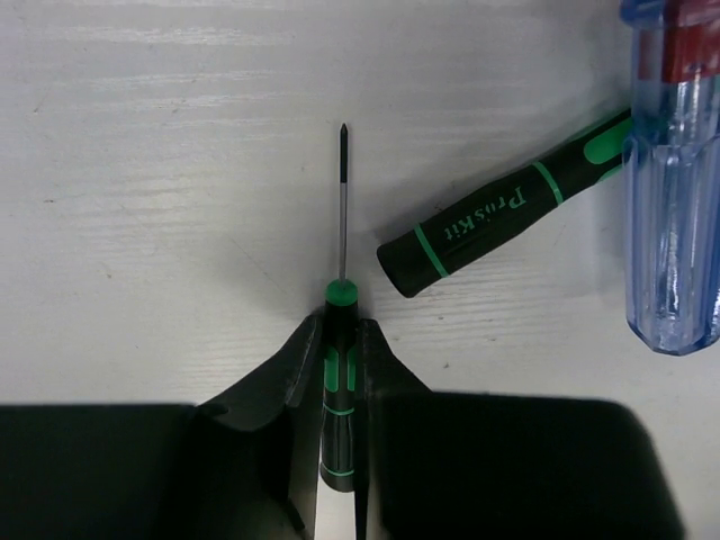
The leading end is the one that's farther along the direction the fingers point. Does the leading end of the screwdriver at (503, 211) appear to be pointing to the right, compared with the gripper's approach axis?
yes

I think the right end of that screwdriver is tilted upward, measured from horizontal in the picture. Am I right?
yes

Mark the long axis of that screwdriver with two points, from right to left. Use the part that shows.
(639, 127) and (390, 280)

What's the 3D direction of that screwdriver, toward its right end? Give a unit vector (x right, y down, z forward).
x=0.84, y=-0.53, z=-0.16

